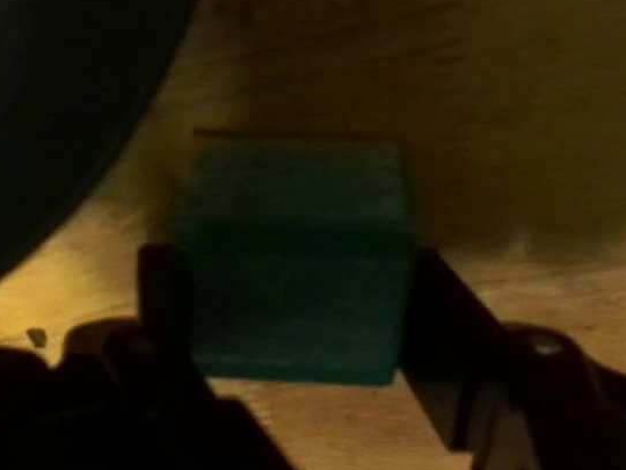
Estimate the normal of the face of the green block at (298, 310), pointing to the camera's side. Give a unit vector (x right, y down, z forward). x=-0.02, y=0.52, z=-0.85
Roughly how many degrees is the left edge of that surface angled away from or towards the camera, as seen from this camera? 3 degrees away
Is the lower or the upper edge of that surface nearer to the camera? upper
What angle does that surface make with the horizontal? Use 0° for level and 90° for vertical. 4 degrees
